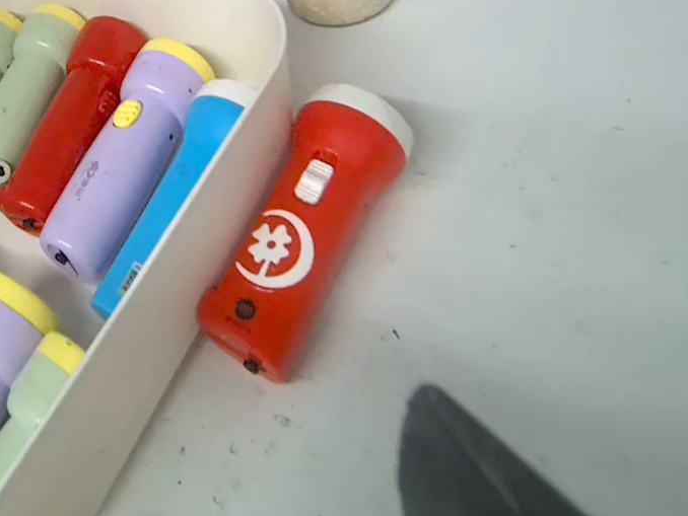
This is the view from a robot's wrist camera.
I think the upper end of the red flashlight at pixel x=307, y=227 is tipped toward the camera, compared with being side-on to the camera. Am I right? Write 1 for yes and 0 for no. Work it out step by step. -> Ends: upper x=374, y=93; lower x=238, y=363
Axis, lower to upper (right, down, forward): x=0.44, y=-0.83, z=0.33
Result: 0
